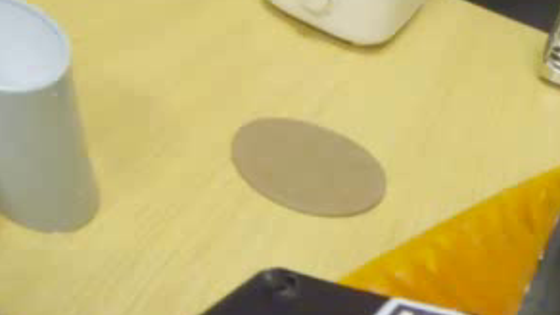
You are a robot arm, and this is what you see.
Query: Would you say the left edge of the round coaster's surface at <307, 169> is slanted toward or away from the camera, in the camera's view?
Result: toward
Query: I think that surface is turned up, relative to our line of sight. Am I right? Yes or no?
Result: yes
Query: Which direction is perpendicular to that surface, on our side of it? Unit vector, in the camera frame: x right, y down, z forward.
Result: x=0.15, y=-0.68, z=-0.71
